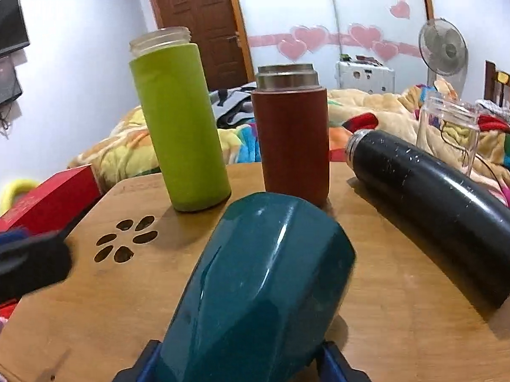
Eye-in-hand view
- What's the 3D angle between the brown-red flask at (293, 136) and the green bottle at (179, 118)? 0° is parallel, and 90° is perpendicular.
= 1°
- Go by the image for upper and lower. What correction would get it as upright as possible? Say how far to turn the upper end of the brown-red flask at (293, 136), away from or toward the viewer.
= 0°
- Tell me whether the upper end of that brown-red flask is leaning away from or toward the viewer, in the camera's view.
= Toward the viewer
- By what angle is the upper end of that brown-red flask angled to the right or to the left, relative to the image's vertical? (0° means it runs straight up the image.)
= To the left by 5°
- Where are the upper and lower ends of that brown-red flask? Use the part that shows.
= (284, 63) and (298, 210)
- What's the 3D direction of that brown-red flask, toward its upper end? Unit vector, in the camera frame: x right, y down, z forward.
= (-0.14, -0.87, -0.48)
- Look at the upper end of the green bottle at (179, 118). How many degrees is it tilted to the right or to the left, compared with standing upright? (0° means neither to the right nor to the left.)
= To the left by 1°
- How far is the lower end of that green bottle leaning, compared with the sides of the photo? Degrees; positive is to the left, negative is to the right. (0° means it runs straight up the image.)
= -16
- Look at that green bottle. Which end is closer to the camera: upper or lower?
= The upper end
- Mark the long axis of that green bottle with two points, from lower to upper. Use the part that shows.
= (207, 209) and (154, 30)
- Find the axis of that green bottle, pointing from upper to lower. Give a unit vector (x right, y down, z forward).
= (0.15, 0.87, 0.46)
